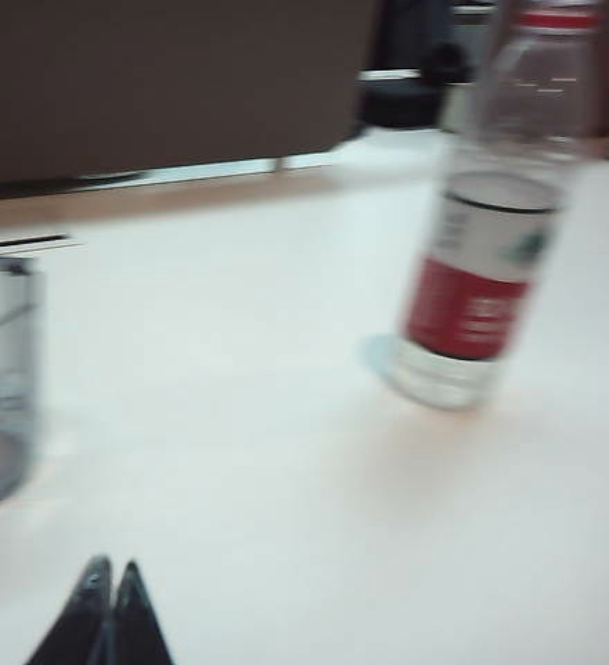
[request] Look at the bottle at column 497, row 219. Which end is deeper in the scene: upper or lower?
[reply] lower
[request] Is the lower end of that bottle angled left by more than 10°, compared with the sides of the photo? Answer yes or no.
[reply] yes
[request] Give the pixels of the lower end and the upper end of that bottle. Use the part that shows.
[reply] column 432, row 405 and column 570, row 0
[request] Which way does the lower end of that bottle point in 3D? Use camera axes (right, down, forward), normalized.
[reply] x=-0.18, y=0.86, z=0.47
